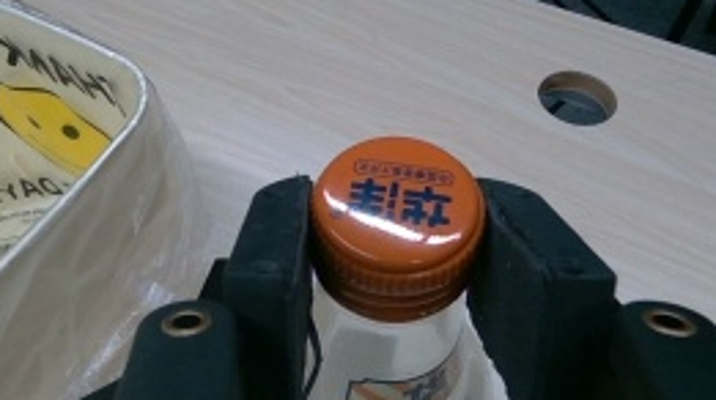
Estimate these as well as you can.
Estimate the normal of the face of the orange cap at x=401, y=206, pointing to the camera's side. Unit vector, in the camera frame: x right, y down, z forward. [0.02, -0.68, -0.73]
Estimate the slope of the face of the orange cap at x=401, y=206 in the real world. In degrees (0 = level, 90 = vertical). 8°
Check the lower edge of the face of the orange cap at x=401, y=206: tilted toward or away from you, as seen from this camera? Toward
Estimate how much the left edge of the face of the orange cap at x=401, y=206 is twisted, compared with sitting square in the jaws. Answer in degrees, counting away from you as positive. 1
